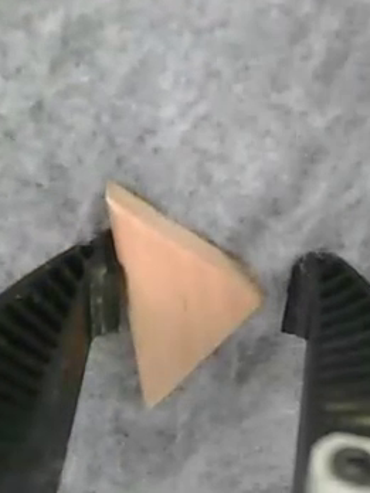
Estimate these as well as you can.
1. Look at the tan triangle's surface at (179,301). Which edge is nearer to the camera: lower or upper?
the upper edge
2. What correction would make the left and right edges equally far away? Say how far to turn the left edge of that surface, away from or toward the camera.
turn it toward the camera by 4 degrees
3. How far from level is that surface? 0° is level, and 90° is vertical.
6 degrees
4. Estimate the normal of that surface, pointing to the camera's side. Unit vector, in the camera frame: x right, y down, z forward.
[-0.05, 0.52, -0.85]
